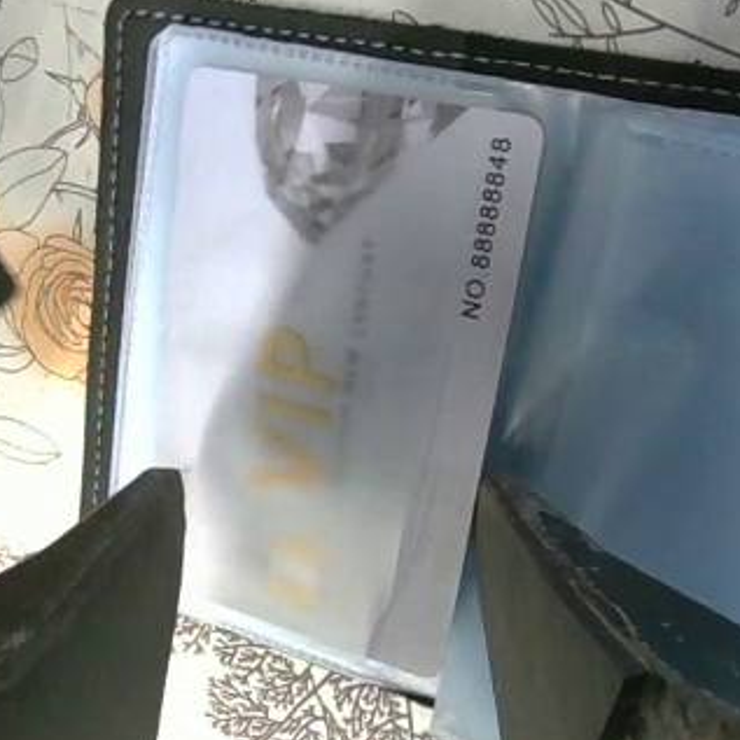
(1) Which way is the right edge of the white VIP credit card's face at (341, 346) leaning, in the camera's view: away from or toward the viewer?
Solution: toward
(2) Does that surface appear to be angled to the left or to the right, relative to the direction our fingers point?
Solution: left
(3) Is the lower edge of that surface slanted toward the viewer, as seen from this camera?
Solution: no
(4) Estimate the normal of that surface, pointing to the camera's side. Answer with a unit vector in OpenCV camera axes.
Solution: x=-0.40, y=0.23, z=-0.89
